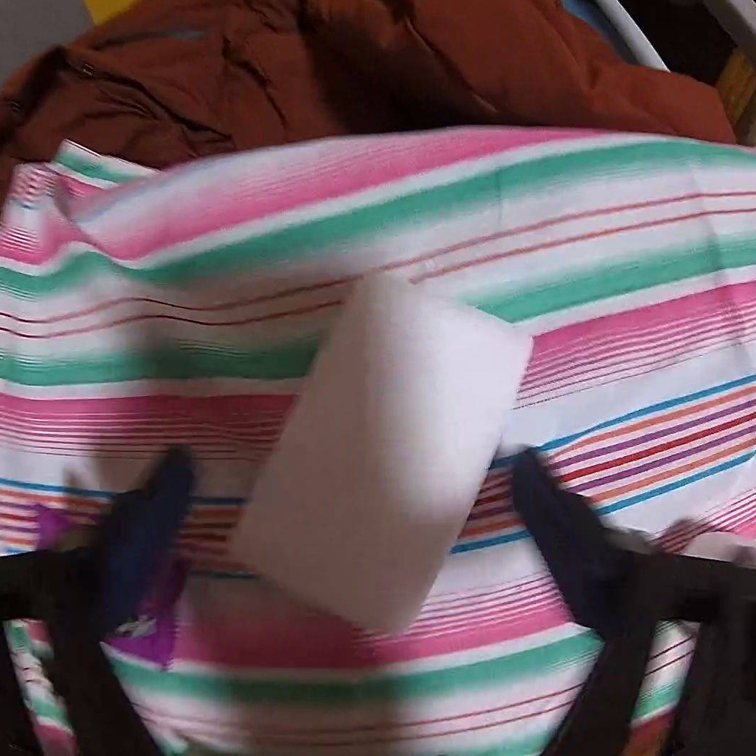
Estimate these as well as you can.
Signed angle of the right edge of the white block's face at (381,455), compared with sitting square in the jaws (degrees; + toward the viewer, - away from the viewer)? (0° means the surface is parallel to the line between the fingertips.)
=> 5
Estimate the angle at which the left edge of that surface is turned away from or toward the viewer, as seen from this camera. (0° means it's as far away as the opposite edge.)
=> away from the viewer by 1 degree
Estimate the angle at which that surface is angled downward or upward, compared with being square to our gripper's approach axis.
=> upward by 33 degrees
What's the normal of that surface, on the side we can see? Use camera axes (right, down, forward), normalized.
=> x=-0.03, y=-0.19, z=-0.98
